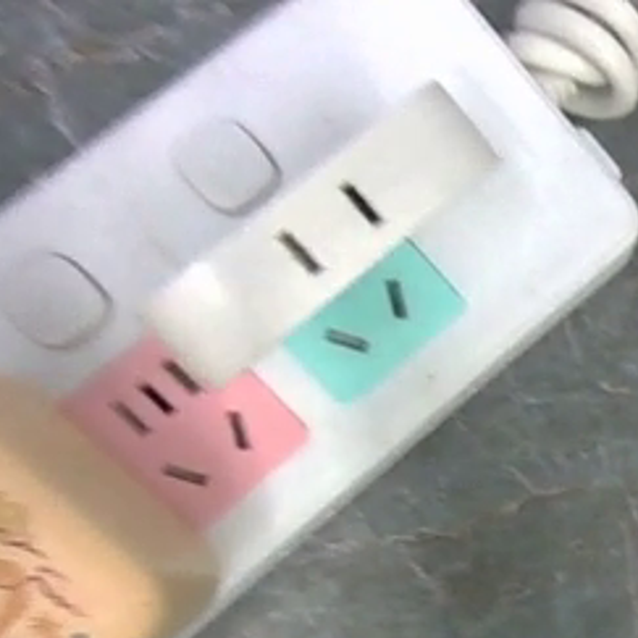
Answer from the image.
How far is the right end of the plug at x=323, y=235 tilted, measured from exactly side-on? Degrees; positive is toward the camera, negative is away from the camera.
-6
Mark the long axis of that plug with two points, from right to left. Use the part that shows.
x=466, y=114 and x=176, y=360
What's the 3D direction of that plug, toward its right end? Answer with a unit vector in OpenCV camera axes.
[0.73, -0.68, 0.06]
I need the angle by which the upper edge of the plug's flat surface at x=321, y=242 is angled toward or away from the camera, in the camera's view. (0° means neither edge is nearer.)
away by 5°
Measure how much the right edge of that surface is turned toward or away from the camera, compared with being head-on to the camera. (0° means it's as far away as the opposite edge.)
away by 3°
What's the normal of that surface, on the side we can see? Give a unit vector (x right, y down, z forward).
[0.05, -0.03, -1.00]
